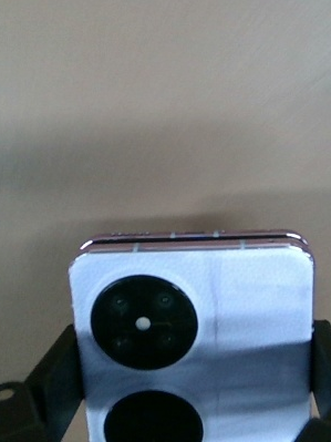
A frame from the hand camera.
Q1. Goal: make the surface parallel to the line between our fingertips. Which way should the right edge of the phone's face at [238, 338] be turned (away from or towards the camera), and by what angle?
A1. turn it 3 deg towards the camera

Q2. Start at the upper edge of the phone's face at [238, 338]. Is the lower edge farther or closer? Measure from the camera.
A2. farther

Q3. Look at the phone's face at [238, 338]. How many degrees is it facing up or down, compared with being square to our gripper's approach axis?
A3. 4 deg down

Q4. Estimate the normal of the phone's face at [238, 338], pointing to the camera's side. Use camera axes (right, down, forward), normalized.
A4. (-0.07, 0.29, -0.96)

